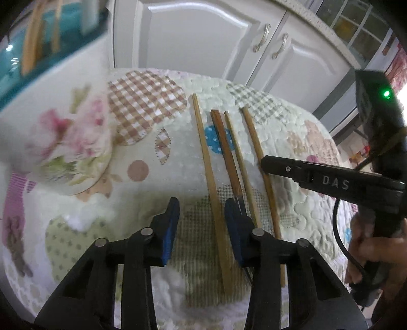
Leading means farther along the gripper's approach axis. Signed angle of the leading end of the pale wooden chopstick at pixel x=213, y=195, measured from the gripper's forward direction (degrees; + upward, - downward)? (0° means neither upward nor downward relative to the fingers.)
48
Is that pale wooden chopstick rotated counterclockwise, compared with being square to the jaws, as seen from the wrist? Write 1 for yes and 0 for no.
1
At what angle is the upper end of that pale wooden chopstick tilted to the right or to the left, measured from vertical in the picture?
10° to the left.
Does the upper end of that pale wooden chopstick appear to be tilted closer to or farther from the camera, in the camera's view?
Farther from the camera.
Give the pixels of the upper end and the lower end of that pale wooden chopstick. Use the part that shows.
x=193, y=93 and x=230, y=295
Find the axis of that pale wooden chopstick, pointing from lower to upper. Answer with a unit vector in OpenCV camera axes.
(-0.15, -0.88, 0.44)
